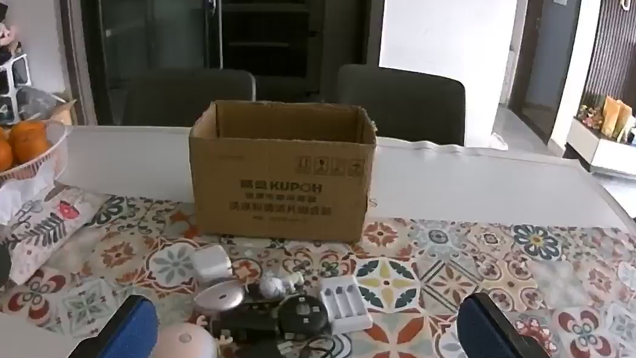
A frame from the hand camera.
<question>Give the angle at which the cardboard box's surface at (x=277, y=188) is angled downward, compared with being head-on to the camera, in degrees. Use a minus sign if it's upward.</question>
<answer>33</answer>
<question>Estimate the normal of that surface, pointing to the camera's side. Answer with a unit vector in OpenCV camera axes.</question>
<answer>[-0.01, 0.52, -0.86]</answer>
